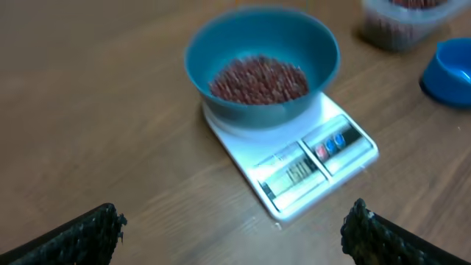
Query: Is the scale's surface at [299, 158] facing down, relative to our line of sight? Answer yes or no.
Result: no
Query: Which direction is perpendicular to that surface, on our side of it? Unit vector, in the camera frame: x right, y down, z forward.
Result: [-0.03, -0.48, -0.88]
